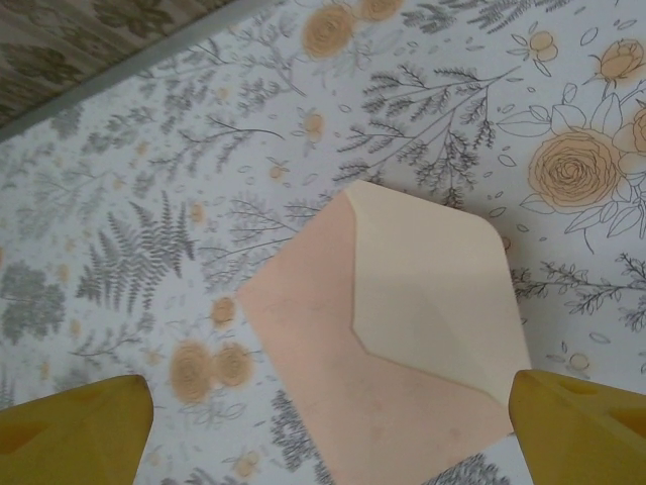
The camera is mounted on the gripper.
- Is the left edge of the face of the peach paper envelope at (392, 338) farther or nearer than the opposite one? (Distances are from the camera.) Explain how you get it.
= Normal (right, down, forward): x=-0.47, y=-0.10, z=-0.87
Result: farther
